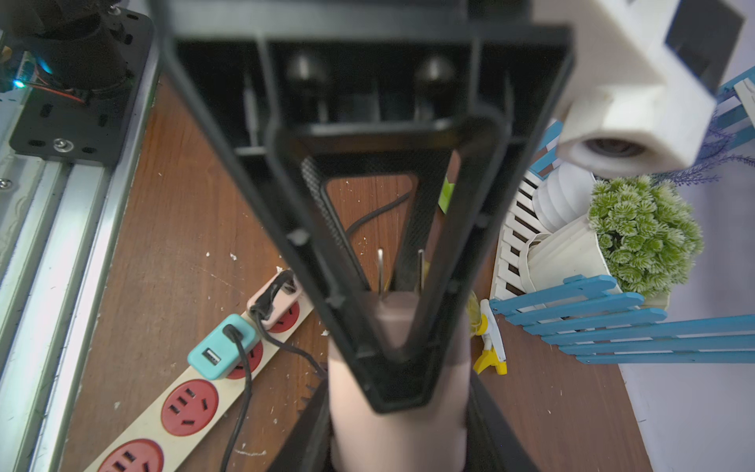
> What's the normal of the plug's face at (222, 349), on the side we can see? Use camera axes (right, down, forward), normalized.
(0.22, -0.48, -0.85)
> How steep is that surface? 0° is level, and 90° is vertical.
8 deg
